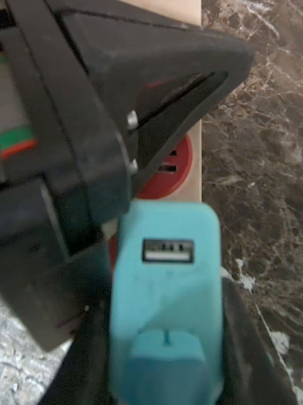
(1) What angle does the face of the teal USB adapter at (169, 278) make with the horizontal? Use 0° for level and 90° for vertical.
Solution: 3°
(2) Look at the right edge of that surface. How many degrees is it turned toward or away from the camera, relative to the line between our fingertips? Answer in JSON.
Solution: {"direction": "away", "degrees": 1}
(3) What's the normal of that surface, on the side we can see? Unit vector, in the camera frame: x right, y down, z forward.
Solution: [-0.01, -0.11, -0.99]
